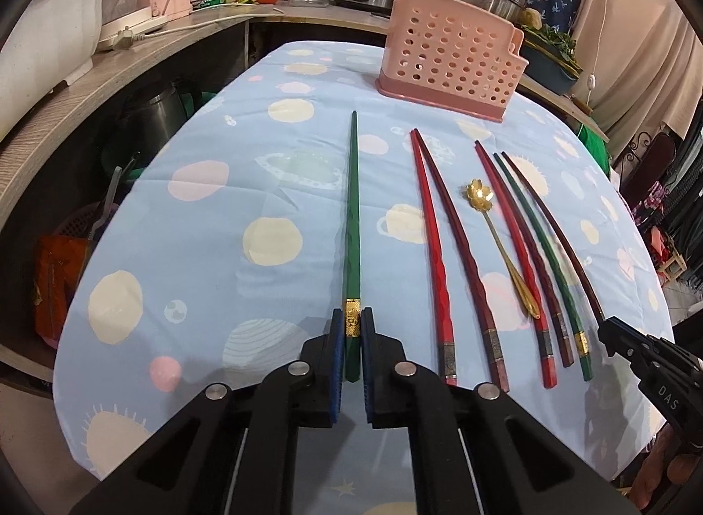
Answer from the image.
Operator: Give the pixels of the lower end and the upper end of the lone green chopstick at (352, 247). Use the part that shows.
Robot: (352, 382) and (353, 111)
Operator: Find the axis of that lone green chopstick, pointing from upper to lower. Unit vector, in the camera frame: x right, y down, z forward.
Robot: (-0.01, 0.84, -0.55)
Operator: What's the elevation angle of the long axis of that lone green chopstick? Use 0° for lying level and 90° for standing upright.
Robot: 2 deg
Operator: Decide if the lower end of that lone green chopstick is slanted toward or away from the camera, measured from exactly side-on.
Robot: Toward the camera
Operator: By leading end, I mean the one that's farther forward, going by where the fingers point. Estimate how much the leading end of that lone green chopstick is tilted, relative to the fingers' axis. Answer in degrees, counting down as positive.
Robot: -39
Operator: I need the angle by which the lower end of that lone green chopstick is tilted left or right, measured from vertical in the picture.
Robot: 0 deg
